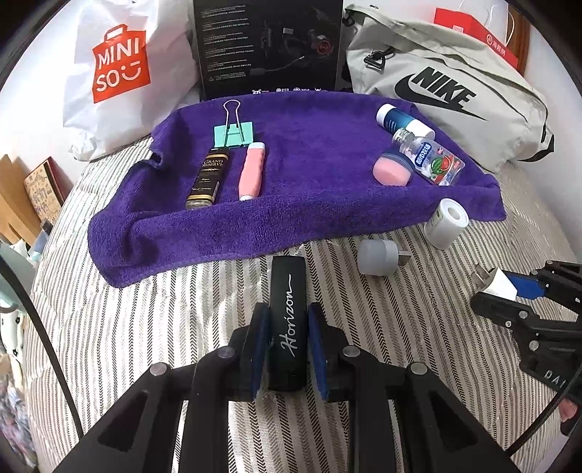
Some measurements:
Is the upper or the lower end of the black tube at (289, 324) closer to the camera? The lower end
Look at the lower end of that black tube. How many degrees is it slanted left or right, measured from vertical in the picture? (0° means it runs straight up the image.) 0 degrees
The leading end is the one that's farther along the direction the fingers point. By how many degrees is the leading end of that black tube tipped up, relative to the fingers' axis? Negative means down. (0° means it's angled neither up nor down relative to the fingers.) 45
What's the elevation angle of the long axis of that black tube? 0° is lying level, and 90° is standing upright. 3 degrees
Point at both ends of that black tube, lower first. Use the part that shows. (289, 392) and (289, 255)
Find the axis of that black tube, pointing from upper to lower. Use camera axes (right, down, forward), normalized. [0.00, 0.84, -0.55]
